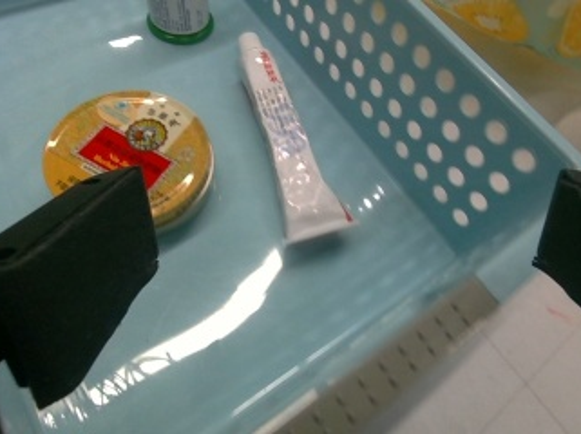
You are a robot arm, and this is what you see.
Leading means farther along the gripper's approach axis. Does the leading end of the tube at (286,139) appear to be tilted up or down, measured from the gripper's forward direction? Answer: Up.
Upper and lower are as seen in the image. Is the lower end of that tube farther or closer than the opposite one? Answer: Closer.
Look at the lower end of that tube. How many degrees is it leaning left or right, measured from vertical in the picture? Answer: 21 degrees right.
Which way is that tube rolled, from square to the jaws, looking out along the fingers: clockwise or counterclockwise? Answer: Counterclockwise.
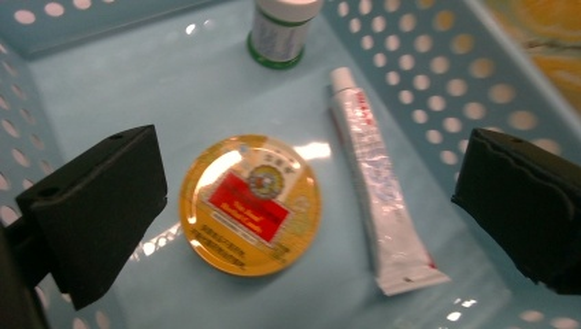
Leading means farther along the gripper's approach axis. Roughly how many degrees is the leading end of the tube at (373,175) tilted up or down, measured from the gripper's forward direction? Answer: 58 degrees up.
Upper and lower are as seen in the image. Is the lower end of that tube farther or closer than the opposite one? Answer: Closer.
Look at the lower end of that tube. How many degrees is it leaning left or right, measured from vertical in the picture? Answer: 19 degrees right.
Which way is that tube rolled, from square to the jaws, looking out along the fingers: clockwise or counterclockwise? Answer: Counterclockwise.
